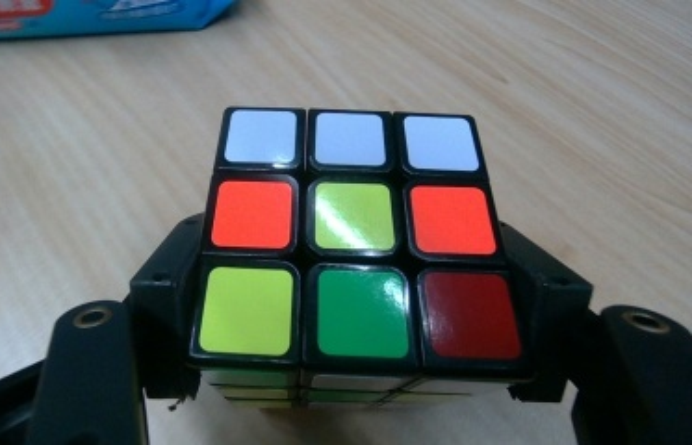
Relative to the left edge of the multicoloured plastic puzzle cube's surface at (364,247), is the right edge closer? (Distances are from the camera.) no
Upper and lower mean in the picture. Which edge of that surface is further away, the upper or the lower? the upper edge
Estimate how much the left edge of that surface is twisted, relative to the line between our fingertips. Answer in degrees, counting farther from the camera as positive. 2
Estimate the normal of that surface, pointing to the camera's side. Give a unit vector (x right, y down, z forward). (0.09, -0.49, -0.87)
